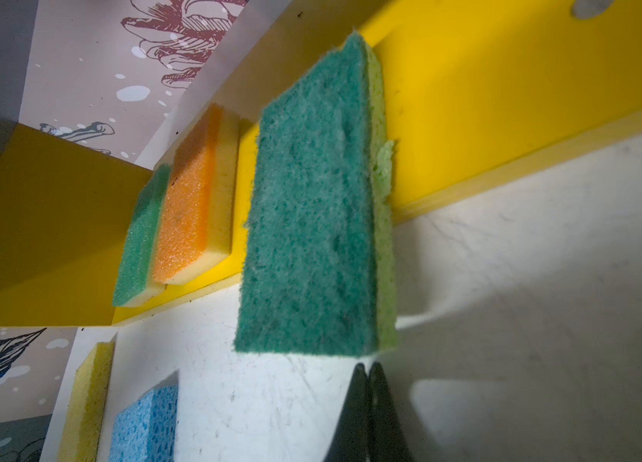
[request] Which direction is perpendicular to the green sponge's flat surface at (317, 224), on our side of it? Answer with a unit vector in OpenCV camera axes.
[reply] [-0.71, -0.23, -0.66]
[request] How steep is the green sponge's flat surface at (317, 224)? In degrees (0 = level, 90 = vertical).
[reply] 1 degree.
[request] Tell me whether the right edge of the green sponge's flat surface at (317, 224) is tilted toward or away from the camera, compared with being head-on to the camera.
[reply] Toward.
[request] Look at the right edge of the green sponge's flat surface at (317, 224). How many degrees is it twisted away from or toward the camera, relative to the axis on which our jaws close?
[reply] Toward by 36 degrees.
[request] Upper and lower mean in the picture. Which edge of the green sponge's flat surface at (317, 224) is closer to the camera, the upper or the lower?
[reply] Lower.
